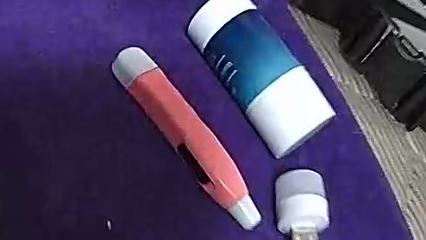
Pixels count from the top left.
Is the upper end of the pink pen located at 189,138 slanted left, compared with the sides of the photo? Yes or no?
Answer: yes
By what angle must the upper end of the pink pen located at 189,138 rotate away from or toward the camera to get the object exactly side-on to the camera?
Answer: turn it 6 degrees toward the camera
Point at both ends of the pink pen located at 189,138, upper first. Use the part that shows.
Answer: 121,51 and 253,228
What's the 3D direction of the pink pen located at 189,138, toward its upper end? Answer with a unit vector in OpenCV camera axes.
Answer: (-0.62, -0.78, 0.09)
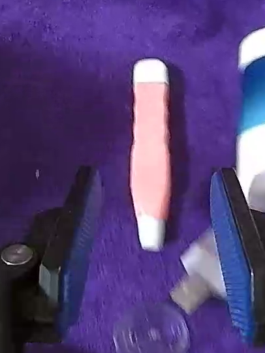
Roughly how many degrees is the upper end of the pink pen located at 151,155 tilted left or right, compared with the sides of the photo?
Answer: 1 degree left
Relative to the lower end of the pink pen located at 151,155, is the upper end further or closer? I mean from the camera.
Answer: further
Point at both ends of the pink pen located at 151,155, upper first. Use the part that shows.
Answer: 150,59 and 152,250
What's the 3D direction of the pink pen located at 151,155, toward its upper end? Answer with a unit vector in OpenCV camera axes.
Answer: (0.01, -0.95, 0.30)
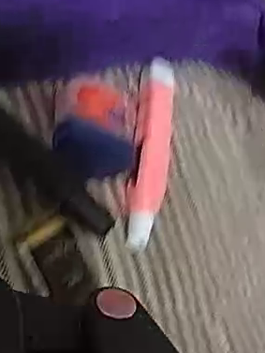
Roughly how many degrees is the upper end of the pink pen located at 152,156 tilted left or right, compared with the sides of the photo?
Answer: 7 degrees right
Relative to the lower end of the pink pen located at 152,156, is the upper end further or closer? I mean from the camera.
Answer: further
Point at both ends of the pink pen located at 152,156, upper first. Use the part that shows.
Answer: 160,59 and 137,251
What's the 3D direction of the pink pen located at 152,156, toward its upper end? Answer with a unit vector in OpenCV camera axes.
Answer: (0.11, -0.86, 0.50)
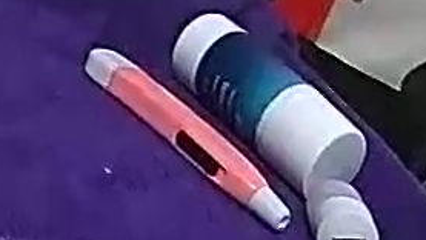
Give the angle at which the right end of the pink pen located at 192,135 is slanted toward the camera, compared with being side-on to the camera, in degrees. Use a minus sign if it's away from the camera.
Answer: 24
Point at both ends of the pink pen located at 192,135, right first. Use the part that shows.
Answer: 290,225 and 89,54
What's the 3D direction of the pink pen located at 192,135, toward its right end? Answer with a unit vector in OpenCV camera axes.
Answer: (0.72, 0.57, -0.39)
